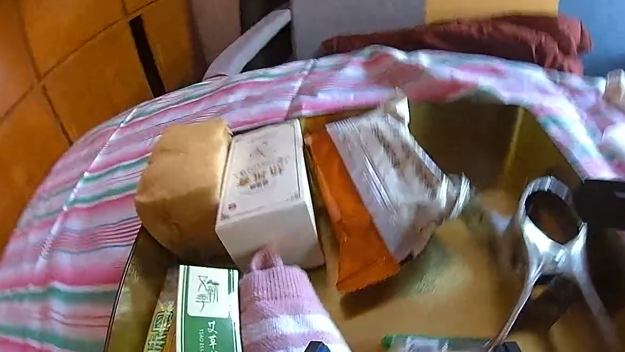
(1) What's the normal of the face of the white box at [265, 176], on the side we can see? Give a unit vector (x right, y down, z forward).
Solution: (-0.21, -0.77, -0.60)
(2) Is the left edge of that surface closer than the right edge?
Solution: No
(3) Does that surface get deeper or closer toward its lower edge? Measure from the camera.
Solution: Closer
